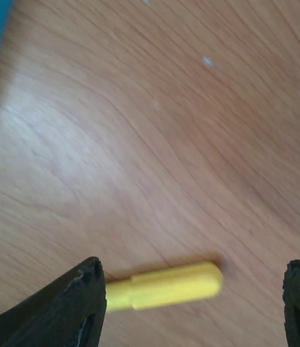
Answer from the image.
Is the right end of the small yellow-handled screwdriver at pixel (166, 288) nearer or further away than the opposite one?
Nearer
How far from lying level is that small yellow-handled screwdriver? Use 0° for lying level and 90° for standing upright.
0 degrees
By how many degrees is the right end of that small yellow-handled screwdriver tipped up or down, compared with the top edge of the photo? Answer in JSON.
{"direction": "up", "degrees": 10}
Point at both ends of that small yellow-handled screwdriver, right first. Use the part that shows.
(222, 277) and (106, 299)
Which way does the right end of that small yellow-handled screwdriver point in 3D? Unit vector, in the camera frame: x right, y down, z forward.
(0.93, -0.24, -0.28)
